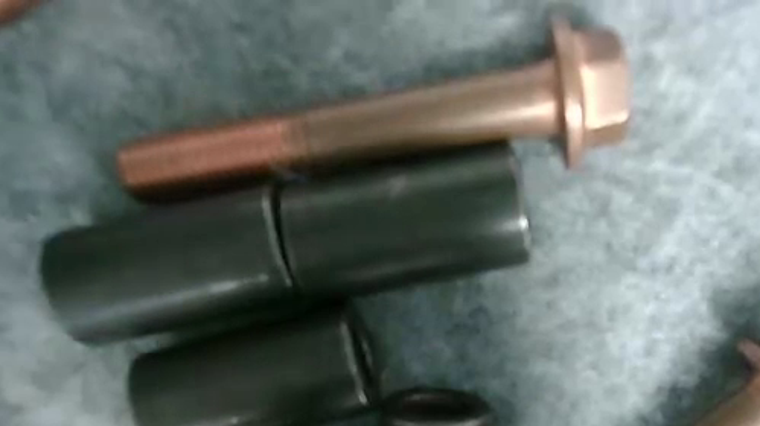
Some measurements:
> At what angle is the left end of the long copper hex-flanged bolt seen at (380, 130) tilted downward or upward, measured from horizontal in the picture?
Down by 9 degrees.
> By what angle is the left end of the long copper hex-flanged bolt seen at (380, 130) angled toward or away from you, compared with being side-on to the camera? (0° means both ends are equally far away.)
Away by 13 degrees.
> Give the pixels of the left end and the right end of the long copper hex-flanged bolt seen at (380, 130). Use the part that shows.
(117, 170) and (630, 90)
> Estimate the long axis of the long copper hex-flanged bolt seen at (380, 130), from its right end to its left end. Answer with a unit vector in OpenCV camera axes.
(-0.96, 0.15, 0.22)
